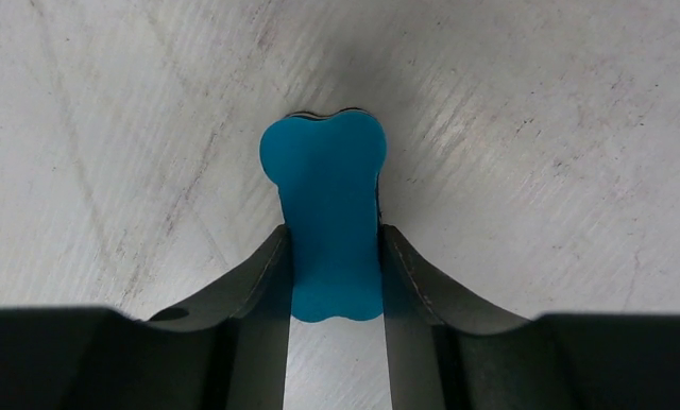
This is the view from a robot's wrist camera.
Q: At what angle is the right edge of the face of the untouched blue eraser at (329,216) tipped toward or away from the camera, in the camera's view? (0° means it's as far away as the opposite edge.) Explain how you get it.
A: Normal (right, down, forward): [-0.02, 0.28, -0.96]
Result: 2° toward
